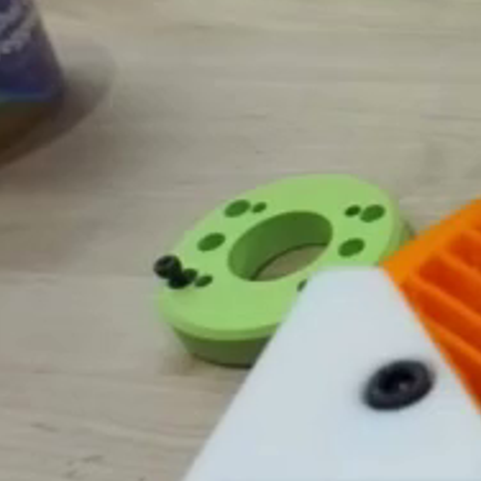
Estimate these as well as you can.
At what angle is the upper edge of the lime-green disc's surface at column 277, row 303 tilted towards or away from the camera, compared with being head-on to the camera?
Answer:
away from the camera by 45 deg
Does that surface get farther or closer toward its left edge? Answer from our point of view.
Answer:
farther
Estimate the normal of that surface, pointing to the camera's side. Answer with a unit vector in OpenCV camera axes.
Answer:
[-0.35, -0.71, -0.61]
